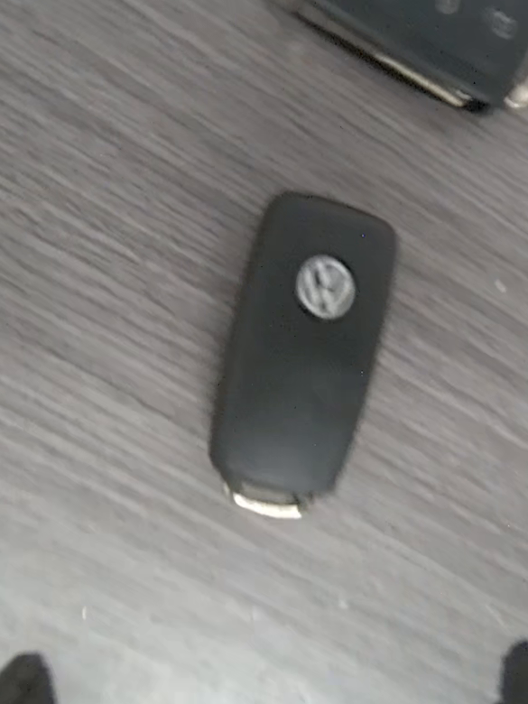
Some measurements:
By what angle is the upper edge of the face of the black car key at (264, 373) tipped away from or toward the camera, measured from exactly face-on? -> 4 deg toward the camera
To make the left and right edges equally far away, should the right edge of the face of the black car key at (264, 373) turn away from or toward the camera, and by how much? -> turn it 4 deg toward the camera
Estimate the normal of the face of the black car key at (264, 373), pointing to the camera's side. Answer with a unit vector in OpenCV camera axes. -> x=0.07, y=0.04, z=-1.00
